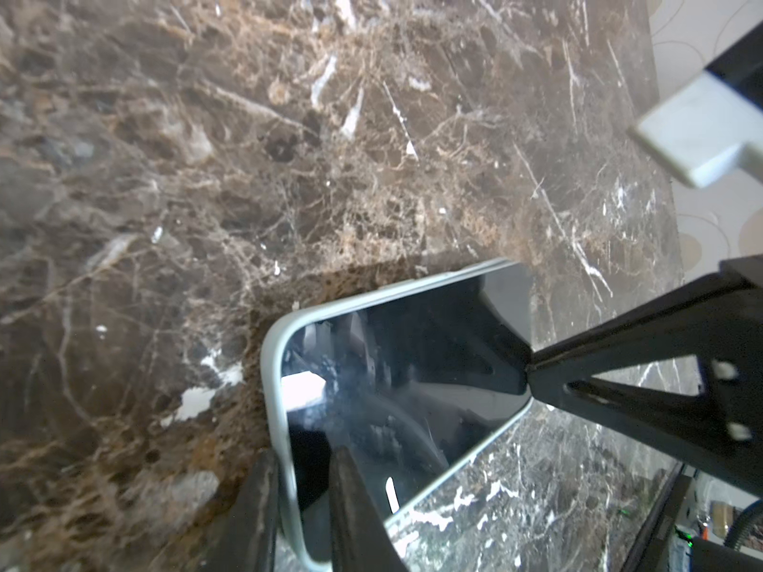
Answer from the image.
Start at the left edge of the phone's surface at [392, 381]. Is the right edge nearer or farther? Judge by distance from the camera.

farther

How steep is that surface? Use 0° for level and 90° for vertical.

1°

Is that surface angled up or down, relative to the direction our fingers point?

up

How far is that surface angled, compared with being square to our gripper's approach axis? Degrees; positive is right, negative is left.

34

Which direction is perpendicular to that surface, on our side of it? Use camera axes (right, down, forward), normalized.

(0.71, -0.05, -0.70)

